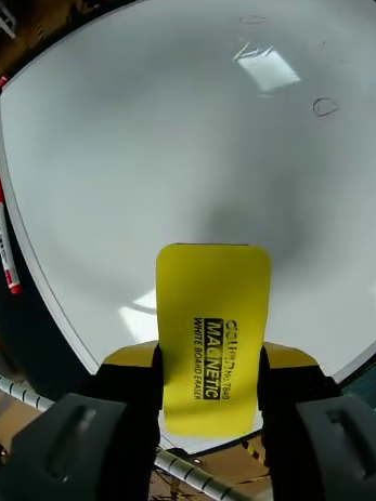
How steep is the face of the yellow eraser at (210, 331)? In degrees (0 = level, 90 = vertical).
5 deg
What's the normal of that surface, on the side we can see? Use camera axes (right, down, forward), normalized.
x=-0.08, y=-0.06, z=-1.00
